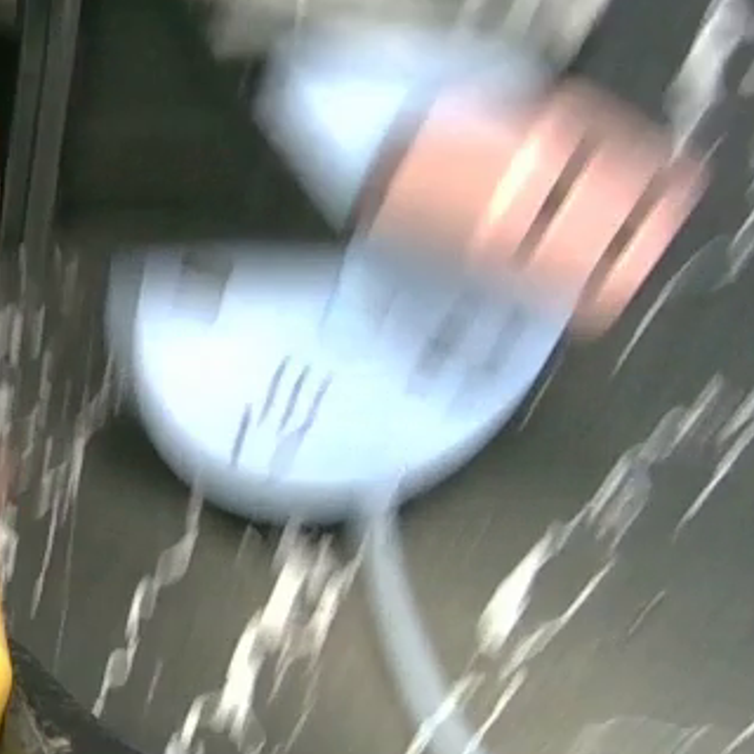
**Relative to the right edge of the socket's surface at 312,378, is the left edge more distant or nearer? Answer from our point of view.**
Nearer.

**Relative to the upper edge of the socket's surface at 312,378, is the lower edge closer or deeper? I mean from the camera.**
Deeper.

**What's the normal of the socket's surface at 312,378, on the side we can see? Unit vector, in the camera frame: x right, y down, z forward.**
x=0.36, y=0.15, z=-0.92

